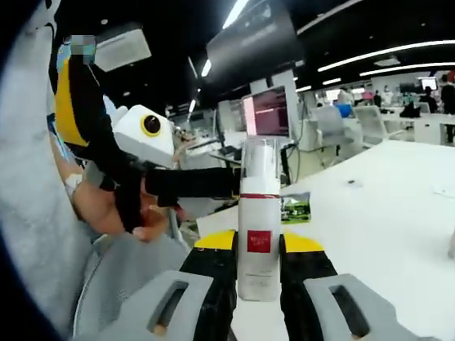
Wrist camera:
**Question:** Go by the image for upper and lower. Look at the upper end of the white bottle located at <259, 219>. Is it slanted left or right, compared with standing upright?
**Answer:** right

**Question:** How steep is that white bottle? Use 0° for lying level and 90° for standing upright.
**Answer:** 58 degrees

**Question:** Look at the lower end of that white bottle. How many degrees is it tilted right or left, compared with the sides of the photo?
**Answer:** left by 2 degrees

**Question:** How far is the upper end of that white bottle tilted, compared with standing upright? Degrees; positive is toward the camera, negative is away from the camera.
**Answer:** -29

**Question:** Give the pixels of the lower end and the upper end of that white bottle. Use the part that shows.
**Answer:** <256, 300> and <261, 137>

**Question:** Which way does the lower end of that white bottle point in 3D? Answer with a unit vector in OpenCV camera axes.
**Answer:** [-0.08, 0.98, -0.19]

